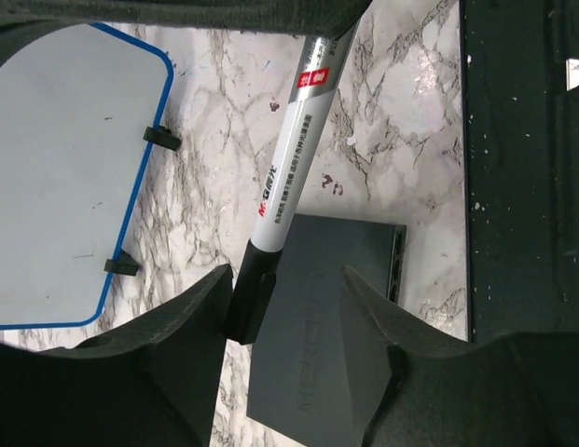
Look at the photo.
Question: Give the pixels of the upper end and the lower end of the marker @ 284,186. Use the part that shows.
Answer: 335,16 and 238,343

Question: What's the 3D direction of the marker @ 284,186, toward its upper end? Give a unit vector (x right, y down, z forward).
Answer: [0.27, -0.84, -0.48]

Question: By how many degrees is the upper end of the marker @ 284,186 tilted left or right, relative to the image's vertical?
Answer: 16° right

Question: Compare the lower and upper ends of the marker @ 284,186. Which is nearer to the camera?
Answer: upper

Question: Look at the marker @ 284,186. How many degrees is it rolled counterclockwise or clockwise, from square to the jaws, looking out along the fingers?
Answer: 17° clockwise

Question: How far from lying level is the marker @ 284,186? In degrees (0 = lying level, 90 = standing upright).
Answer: 14°

